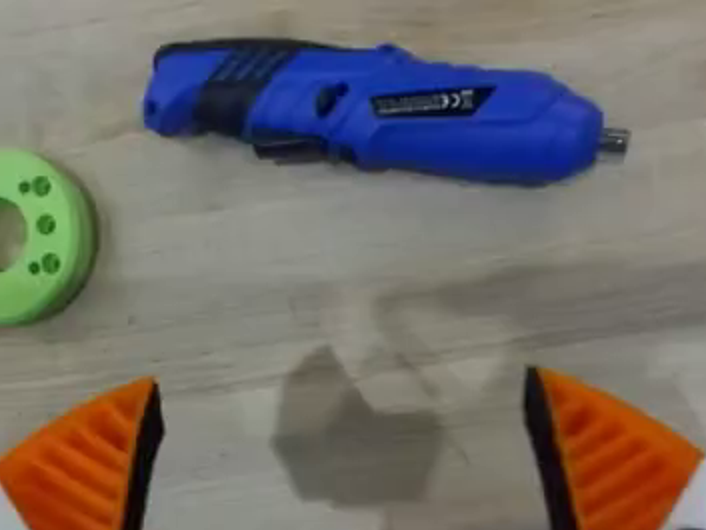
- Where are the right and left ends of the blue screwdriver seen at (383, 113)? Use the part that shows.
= (626, 152) and (144, 74)
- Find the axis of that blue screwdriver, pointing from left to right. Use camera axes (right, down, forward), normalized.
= x=0.96, y=0.20, z=-0.20
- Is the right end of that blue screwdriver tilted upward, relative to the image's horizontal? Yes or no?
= no
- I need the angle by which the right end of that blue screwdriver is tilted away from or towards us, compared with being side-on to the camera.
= towards by 13 deg
